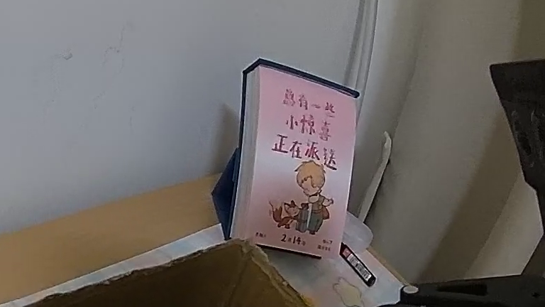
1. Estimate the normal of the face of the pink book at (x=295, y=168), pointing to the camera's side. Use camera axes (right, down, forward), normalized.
[0.41, 0.00, -0.91]
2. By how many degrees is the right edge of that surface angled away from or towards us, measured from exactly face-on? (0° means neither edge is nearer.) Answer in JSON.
{"direction": "away", "degrees": 27}
